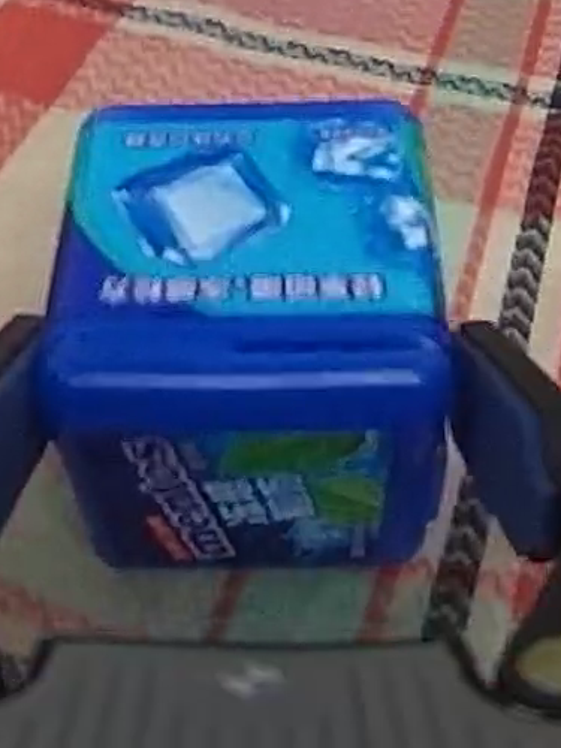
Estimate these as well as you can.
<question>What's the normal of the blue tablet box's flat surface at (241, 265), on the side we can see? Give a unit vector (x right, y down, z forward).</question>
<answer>x=-0.04, y=-0.57, z=-0.82</answer>
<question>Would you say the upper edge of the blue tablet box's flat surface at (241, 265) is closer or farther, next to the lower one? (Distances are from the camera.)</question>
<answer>Farther</answer>
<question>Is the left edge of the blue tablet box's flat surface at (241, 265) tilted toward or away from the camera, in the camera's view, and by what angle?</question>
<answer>Away from the camera by 5 deg</answer>
